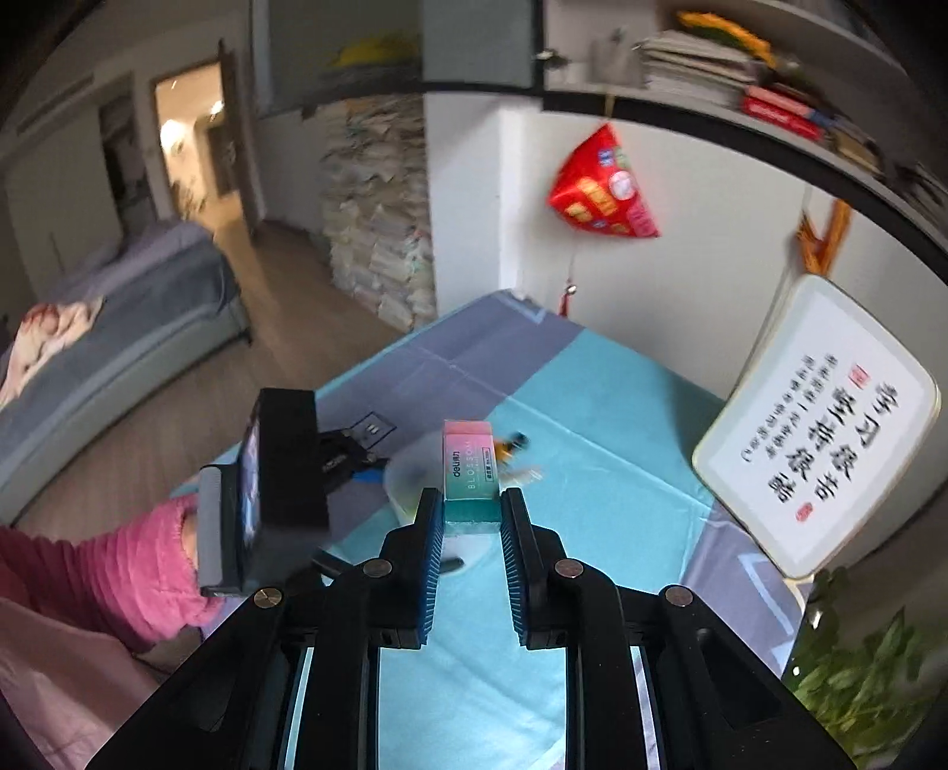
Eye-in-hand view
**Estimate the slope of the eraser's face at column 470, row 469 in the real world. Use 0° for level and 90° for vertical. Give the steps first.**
Normal (right, down, forward): x=0.04, y=-0.71, z=-0.70
Up: x=-0.01, y=-0.74, z=-0.67
Result: 4 degrees

